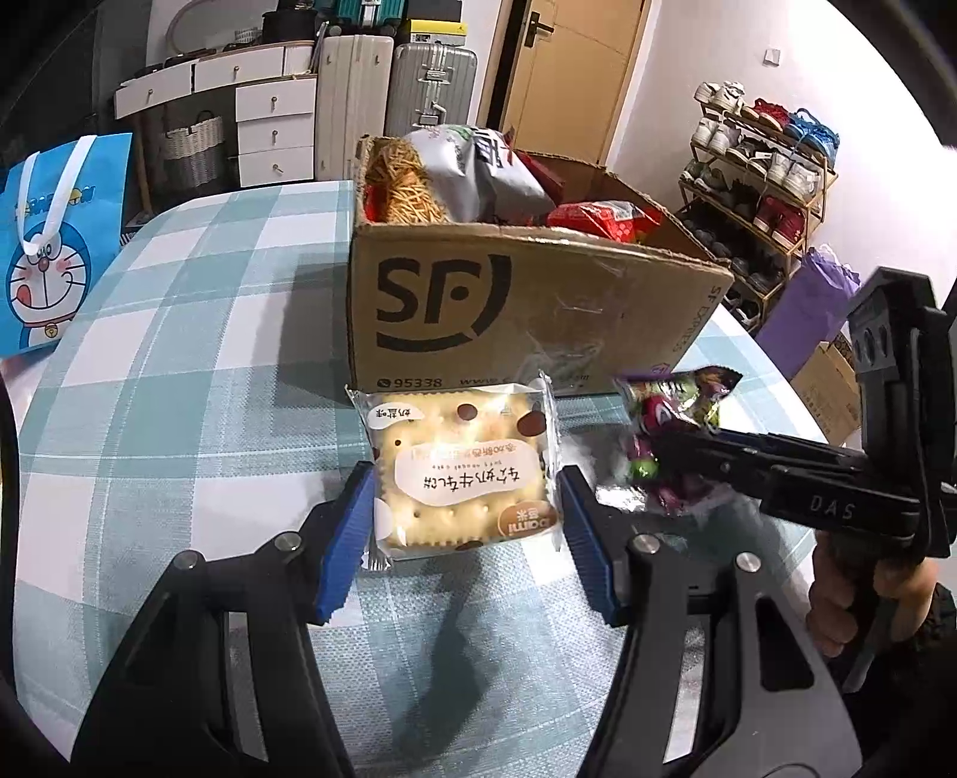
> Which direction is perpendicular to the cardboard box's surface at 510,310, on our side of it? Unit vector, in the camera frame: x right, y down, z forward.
x=0.20, y=0.78, z=-0.59
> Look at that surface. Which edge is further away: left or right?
right
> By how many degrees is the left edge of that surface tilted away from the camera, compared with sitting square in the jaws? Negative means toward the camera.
-10
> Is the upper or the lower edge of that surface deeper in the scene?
lower
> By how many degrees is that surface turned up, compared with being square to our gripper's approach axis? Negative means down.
-35
